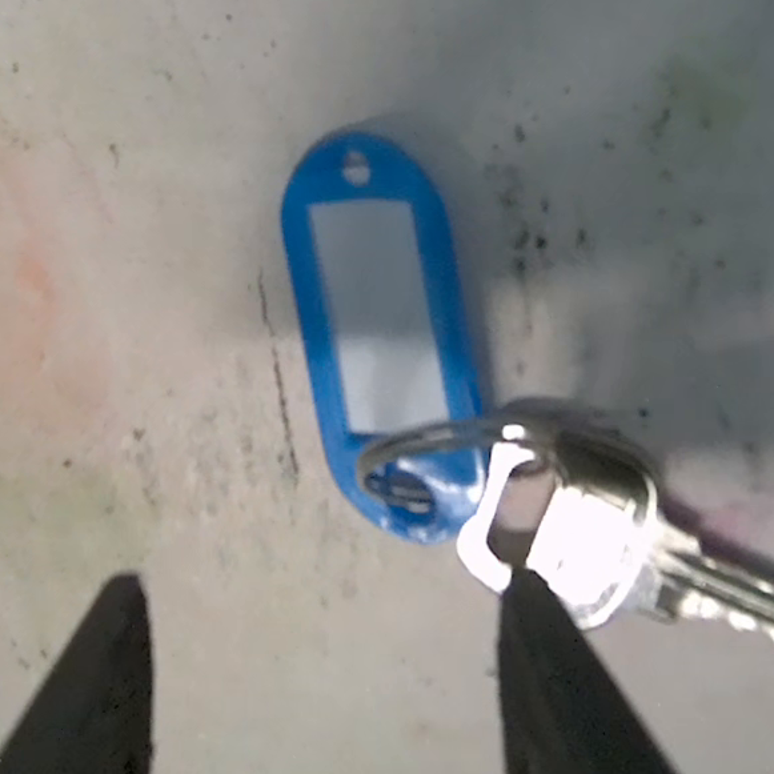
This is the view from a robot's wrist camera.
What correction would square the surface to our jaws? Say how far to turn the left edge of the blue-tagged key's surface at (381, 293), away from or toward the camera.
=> turn it 19° toward the camera
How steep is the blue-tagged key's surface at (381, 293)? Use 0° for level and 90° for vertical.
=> 1°
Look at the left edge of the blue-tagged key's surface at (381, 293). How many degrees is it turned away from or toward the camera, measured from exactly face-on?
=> 16° away
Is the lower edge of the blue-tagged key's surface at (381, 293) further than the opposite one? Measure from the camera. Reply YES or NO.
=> YES
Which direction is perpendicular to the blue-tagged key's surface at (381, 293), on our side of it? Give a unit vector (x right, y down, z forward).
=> x=-0.24, y=0.51, z=-0.82
